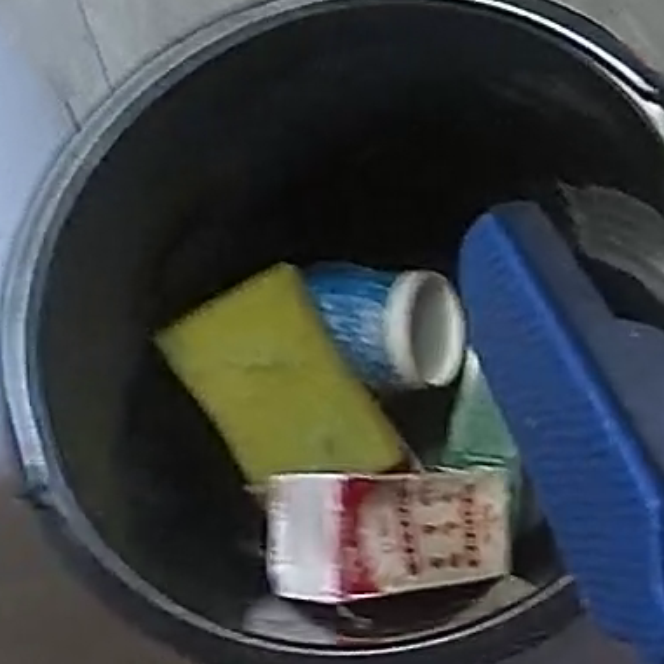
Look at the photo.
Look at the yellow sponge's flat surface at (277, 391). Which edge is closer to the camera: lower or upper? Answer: Upper.
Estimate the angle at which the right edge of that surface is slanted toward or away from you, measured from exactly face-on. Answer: 0°.
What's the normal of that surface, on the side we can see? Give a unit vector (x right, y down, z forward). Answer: [0.04, 0.11, -0.99]
